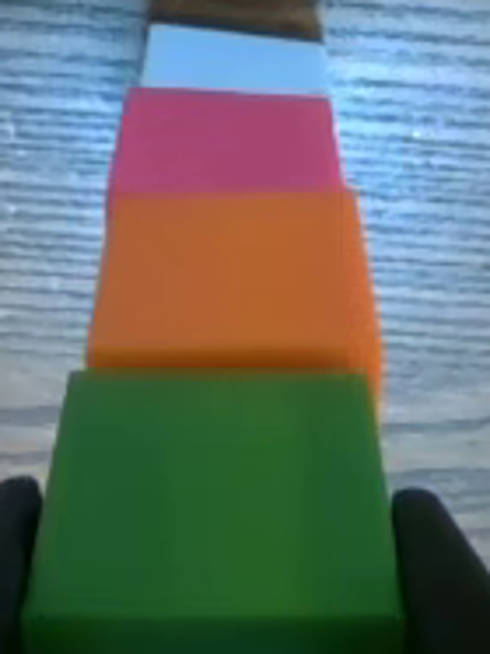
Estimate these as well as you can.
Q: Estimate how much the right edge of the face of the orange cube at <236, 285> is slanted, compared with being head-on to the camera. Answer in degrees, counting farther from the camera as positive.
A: 5
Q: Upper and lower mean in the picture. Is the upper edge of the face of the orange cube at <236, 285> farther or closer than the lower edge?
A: farther
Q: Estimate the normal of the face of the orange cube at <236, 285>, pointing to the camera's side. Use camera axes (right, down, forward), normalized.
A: (0.05, -0.77, -0.64)
